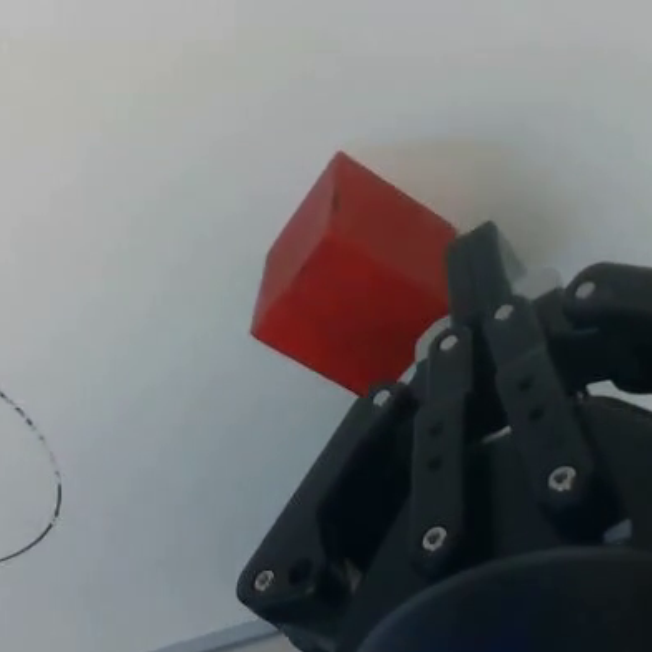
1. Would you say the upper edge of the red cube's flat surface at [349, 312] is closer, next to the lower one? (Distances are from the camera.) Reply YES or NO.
YES
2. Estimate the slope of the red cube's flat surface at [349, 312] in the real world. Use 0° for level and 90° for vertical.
5 degrees
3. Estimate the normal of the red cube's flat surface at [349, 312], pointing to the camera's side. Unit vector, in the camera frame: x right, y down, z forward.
(-0.17, 0.59, -0.79)
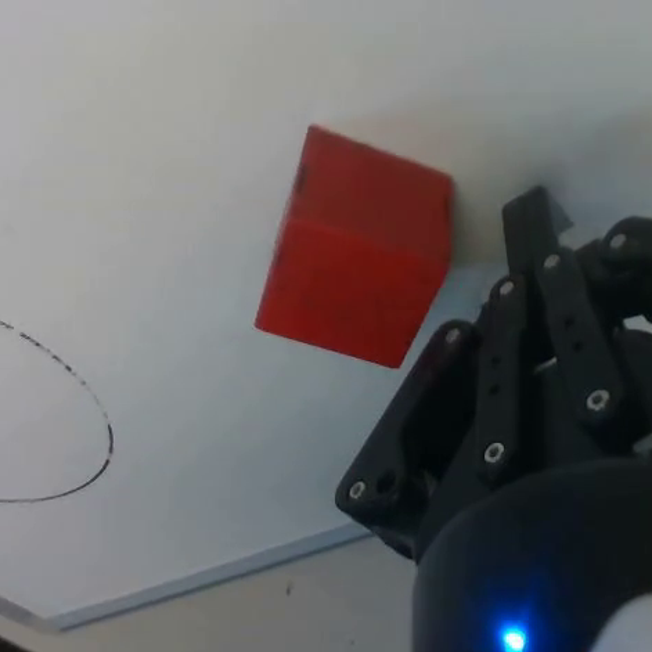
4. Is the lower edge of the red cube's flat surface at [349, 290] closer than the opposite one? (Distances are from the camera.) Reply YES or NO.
NO
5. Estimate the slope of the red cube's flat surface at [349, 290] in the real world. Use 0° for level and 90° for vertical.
1 degree
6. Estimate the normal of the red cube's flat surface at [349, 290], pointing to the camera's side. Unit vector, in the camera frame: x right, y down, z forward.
(-0.12, 0.70, -0.70)
